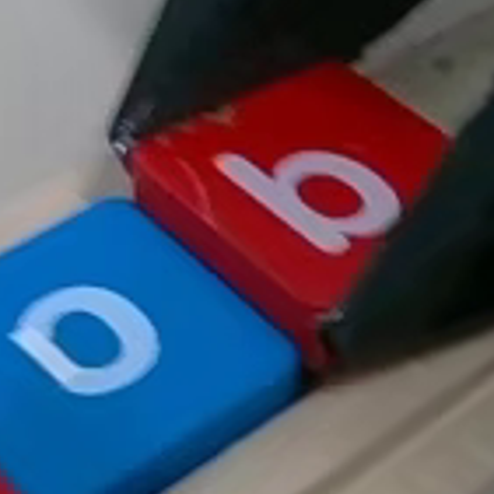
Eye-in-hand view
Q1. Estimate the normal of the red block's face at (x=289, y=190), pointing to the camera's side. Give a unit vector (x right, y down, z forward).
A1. [0.06, -0.73, -0.68]

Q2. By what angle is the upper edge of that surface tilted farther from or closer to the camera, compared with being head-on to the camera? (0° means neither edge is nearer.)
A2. 50° farther.

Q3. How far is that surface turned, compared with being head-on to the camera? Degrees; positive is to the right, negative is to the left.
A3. 7

